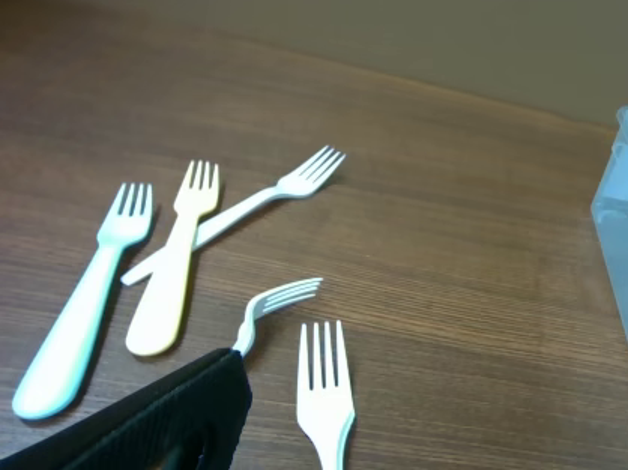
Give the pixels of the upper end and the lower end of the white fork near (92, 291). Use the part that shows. (140, 183) and (32, 418)
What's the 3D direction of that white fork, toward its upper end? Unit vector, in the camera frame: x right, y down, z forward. (-0.02, -0.65, 0.76)
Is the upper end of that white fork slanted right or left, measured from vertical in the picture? Right.
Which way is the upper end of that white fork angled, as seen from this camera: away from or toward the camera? Away from the camera.
